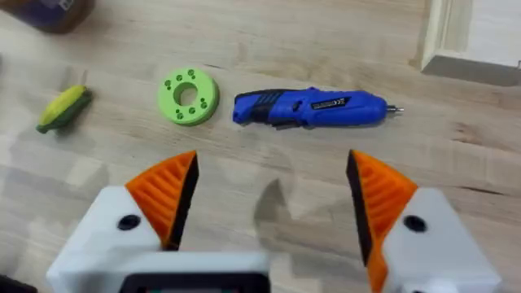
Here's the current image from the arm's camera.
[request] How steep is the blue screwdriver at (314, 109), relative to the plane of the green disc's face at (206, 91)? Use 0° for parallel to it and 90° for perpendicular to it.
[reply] 2°
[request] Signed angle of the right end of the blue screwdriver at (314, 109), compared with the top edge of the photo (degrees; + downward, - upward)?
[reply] 1
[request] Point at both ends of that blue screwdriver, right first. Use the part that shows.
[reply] (403, 110) and (233, 107)
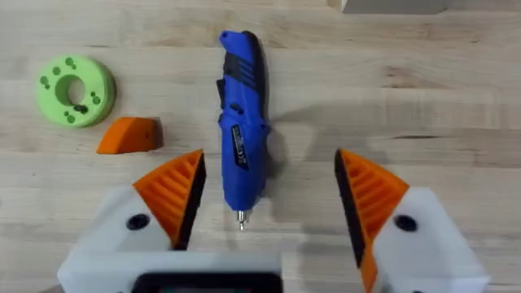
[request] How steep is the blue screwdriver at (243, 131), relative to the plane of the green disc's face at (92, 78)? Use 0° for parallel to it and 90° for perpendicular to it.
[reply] 3°
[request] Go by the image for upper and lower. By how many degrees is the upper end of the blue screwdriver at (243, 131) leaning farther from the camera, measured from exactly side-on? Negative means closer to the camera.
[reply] 4
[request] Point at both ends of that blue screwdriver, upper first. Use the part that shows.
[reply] (244, 31) and (242, 229)
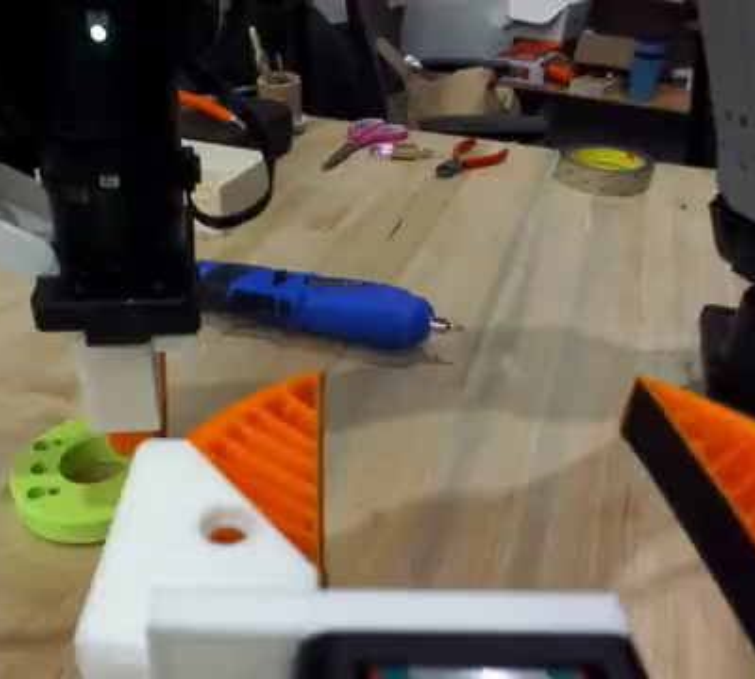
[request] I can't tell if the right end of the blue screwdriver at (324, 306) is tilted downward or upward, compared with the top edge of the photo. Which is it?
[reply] downward
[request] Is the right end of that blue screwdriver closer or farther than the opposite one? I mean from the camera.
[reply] closer
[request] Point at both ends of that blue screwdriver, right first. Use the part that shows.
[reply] (453, 330) and (195, 282)
